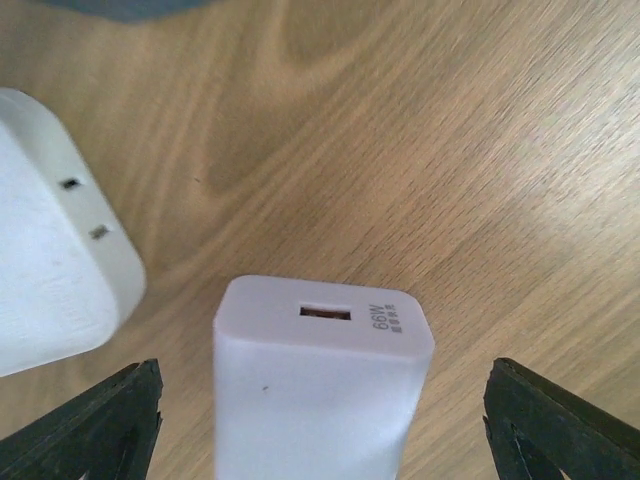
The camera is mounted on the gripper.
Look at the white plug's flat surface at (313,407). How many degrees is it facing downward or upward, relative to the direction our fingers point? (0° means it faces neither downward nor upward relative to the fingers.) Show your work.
Normal (right, down, forward): x=-0.01, y=0.39, z=-0.92
Fingers: x=0.00, y=-0.42, z=0.91
Result: 2° upward.
